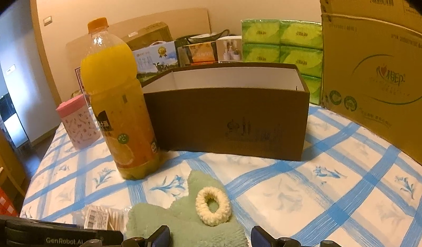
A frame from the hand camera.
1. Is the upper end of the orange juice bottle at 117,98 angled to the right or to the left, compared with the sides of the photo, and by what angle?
15° left
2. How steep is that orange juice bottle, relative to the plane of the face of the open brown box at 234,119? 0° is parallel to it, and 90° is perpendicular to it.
8°
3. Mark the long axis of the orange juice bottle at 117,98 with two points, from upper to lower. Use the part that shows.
99,17 and 143,178
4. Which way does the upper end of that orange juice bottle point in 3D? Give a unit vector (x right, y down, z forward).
[-0.14, -0.94, -0.32]
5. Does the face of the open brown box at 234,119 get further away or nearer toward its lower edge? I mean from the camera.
further away
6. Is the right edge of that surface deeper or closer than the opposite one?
closer
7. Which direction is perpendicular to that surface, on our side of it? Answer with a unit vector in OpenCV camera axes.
[-0.29, 0.47, -0.83]
